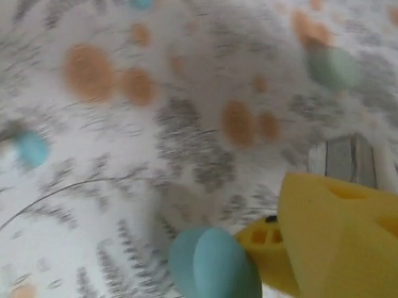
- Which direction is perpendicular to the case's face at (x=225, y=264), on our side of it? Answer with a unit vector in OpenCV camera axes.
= (0.65, -0.18, -0.73)
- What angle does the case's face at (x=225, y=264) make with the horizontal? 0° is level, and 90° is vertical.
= 7°.
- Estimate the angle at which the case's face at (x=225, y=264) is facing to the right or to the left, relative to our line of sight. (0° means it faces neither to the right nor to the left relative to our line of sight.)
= Right by 43°.
